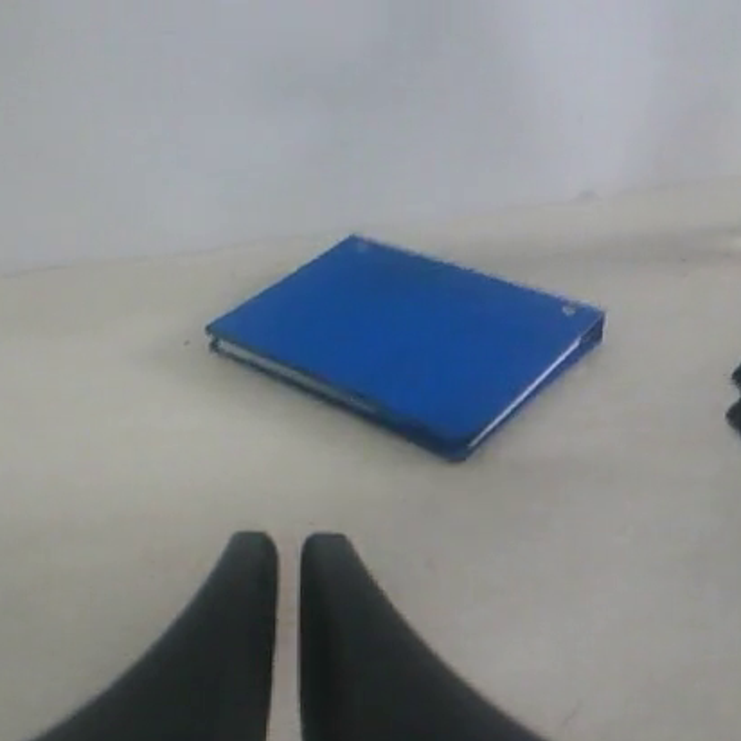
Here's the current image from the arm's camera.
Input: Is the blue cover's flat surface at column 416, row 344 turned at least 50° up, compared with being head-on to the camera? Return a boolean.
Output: true
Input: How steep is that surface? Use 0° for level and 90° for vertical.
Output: 2°
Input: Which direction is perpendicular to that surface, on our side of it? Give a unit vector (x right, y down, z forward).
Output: [-0.04, -0.84, -0.55]
